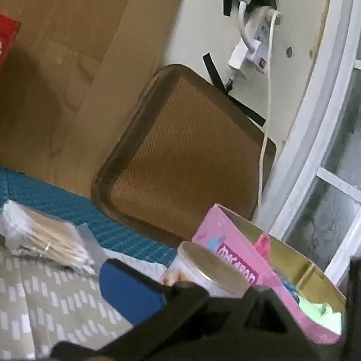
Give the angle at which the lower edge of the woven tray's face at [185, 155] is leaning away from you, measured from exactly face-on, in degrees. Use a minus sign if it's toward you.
15
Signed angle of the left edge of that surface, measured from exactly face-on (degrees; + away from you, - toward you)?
-31
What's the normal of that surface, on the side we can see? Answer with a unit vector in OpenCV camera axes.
x=0.48, y=0.29, z=-0.82
